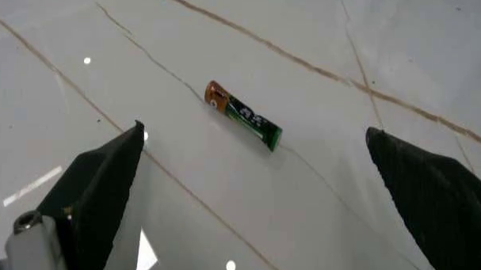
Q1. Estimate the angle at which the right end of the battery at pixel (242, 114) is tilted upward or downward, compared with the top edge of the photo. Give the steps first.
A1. Ends: right (280, 139); left (205, 89)
Result: Down by 34°.

